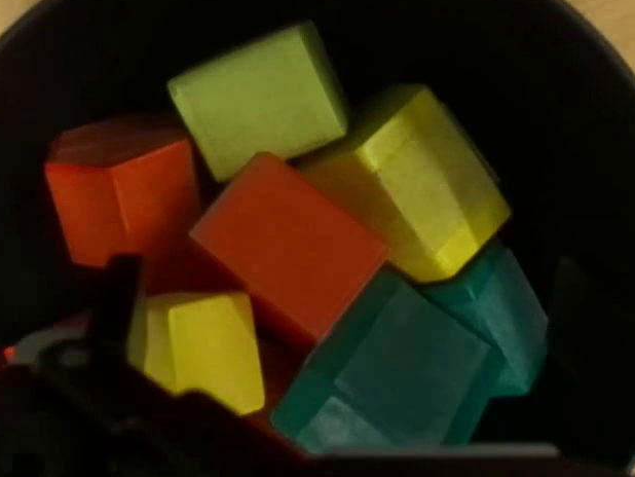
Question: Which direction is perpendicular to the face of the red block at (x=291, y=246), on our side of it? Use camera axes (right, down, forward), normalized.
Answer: x=0.22, y=-0.12, z=-0.97

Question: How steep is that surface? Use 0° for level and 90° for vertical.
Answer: 27°

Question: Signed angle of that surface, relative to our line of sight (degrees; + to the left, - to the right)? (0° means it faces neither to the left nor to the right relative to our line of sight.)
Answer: -11

